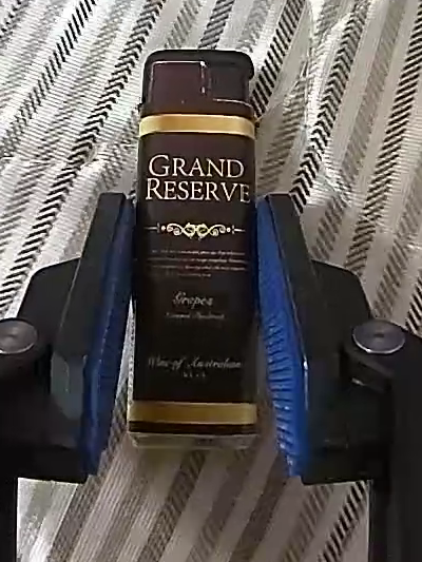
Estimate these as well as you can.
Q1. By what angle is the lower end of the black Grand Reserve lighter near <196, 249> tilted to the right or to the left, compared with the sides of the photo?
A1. left by 1°

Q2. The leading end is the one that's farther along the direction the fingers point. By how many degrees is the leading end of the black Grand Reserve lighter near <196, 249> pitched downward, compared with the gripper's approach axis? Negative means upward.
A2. -47

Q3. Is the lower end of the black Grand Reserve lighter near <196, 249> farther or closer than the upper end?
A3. closer

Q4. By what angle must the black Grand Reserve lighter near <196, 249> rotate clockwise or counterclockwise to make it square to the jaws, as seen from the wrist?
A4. turn it CCW by 1°

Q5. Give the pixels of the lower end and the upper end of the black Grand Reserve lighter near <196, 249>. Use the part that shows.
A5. <192, 445> and <200, 51>

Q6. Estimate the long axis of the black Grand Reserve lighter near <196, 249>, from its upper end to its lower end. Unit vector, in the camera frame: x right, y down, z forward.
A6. x=-0.01, y=0.99, z=-0.14

